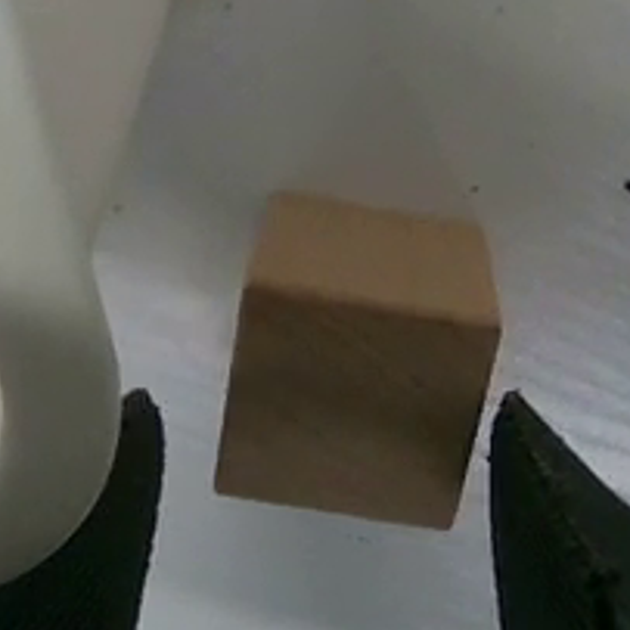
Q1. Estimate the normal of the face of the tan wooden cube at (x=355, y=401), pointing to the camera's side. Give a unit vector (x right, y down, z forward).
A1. [-0.07, 0.43, -0.90]

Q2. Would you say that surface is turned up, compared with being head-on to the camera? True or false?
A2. false

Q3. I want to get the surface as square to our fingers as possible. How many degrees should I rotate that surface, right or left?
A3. turn it right by 1 degree

